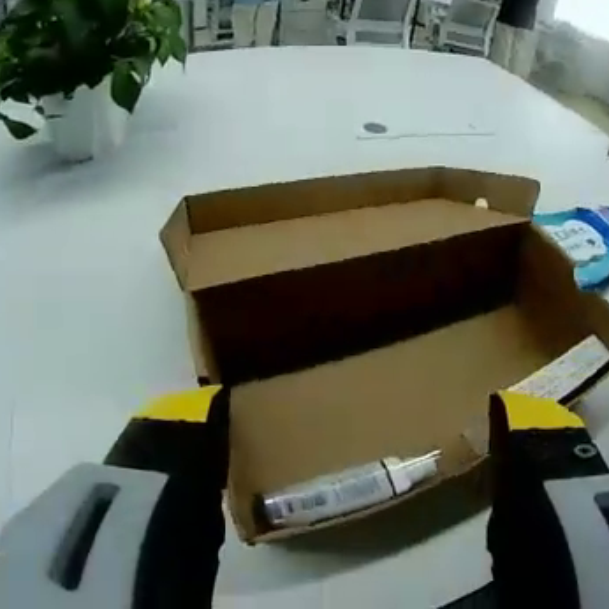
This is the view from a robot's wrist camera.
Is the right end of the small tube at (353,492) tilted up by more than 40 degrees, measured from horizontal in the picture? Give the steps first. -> Ends: right (443,459); left (261,514)
Result: no
